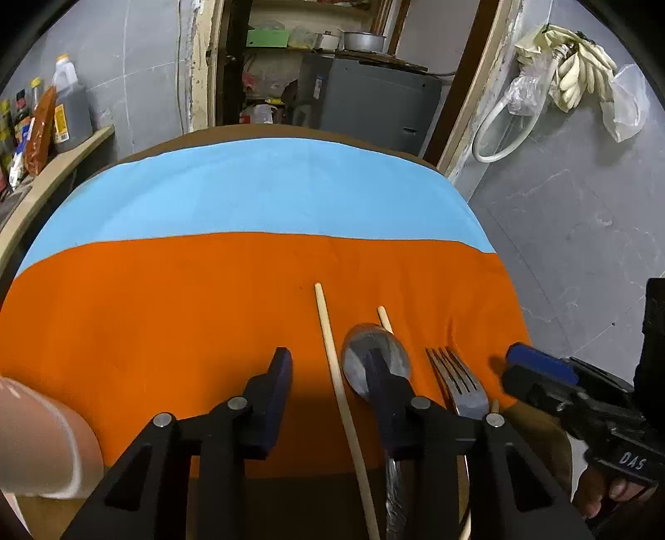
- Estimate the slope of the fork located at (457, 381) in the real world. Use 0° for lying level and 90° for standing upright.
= 24 degrees
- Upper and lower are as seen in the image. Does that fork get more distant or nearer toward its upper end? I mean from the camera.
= more distant
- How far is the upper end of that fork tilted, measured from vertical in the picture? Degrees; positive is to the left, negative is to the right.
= 32
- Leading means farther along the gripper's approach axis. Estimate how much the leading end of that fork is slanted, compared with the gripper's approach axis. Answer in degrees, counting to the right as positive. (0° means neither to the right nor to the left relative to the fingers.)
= -13
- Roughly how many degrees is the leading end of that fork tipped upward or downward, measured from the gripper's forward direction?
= up by 20 degrees
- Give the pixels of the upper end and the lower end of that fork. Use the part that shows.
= (433, 343) and (480, 419)
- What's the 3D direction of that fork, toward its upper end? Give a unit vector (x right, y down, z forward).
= [-0.22, -0.50, 0.84]
